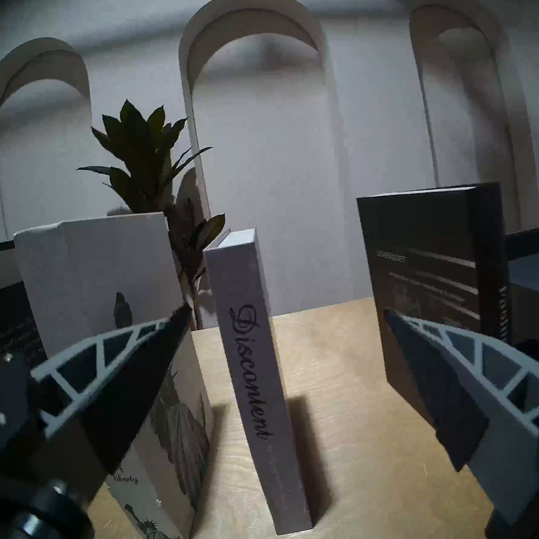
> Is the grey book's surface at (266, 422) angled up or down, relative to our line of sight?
down
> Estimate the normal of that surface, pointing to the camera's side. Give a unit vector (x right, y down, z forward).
x=0.00, y=0.22, z=-0.98
